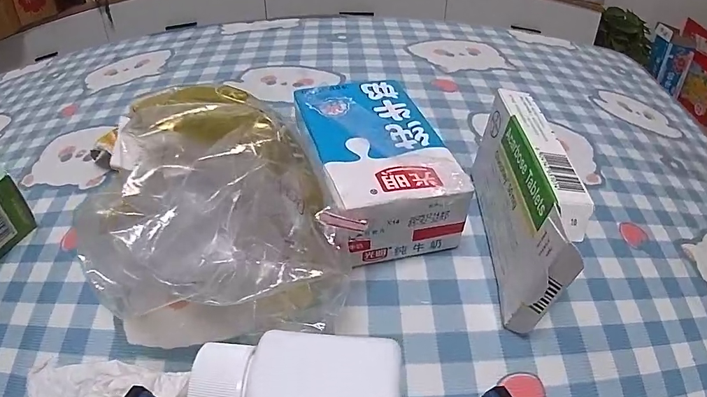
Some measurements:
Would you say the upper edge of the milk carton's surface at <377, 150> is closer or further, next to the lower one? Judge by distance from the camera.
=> Further.
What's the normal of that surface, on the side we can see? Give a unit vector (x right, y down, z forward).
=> (0.02, -0.73, -0.68)
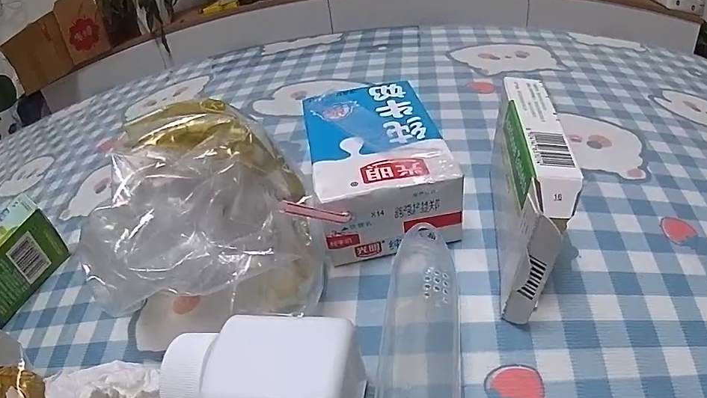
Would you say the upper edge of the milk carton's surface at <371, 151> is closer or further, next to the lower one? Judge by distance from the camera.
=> Further.
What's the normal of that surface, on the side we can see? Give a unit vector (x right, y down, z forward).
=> (-0.16, -0.77, -0.62)
